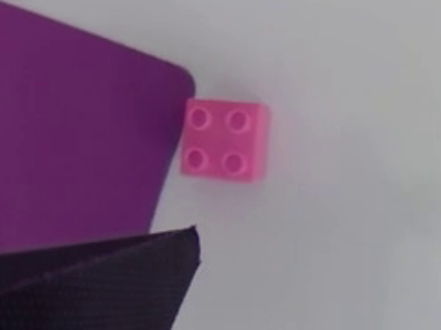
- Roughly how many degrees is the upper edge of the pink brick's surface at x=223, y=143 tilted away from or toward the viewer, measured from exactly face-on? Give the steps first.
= Normal (right, down, forward): x=-0.29, y=-0.01, z=-0.96
Result: away from the viewer by 4 degrees
